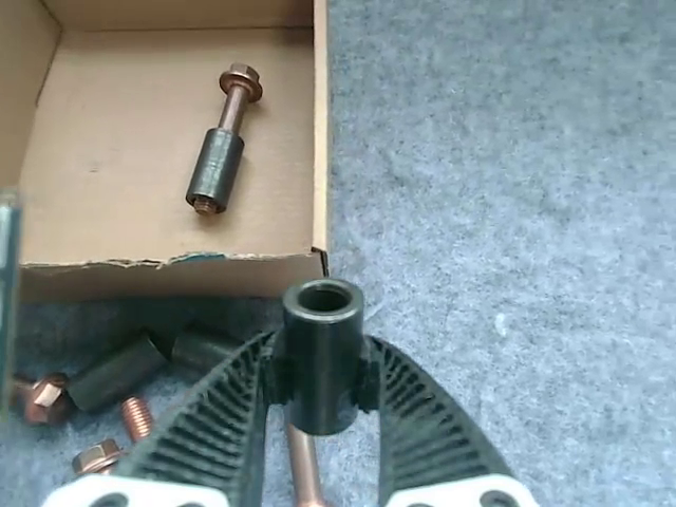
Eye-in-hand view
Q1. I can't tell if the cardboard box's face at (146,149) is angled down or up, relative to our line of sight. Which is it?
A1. Up

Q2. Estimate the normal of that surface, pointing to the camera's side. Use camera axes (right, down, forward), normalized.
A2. (-0.02, -0.35, -0.94)

